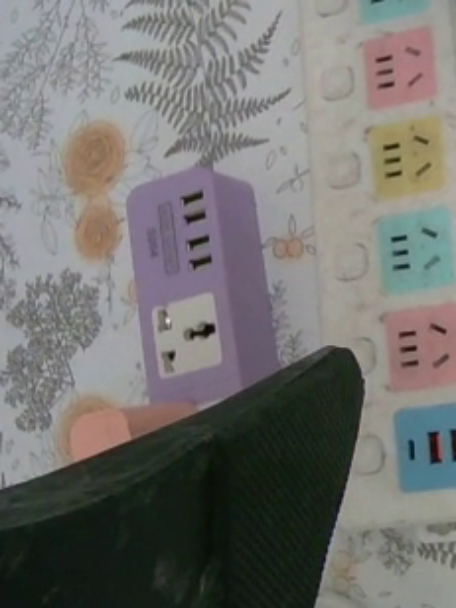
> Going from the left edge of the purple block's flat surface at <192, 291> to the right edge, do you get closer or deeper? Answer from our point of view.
Closer.
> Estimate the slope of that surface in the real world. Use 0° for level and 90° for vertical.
1°.
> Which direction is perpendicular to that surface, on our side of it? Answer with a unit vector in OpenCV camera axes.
x=-0.59, y=-0.09, z=-0.80
